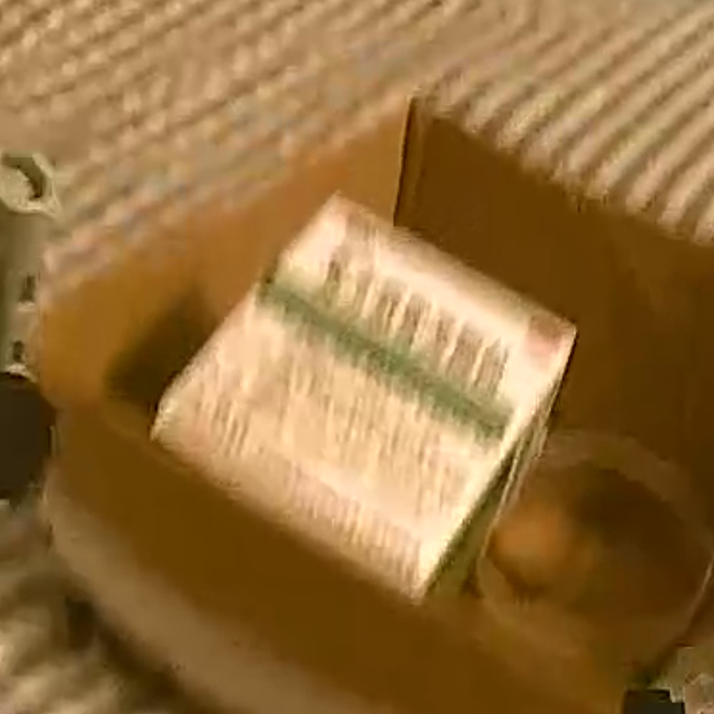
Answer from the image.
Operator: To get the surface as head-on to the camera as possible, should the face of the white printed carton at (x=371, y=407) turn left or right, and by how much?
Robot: turn it left by 4°
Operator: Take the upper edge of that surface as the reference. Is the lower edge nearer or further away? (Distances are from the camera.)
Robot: nearer
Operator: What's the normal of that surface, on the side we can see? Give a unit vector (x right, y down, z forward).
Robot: x=0.05, y=-0.55, z=-0.84
